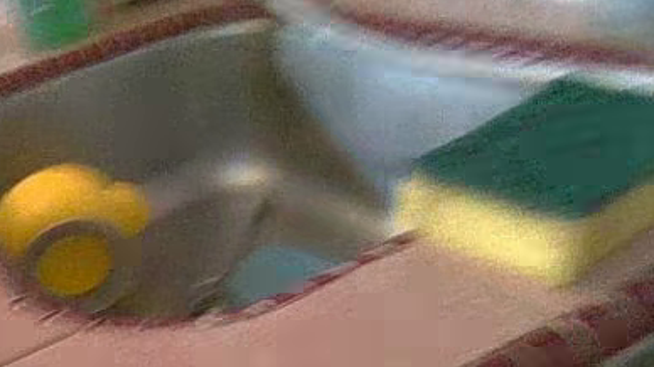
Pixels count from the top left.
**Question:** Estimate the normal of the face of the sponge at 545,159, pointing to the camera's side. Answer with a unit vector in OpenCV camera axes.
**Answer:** x=-0.12, y=-0.88, z=-0.46

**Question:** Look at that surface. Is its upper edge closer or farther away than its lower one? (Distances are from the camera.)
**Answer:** Farther away.

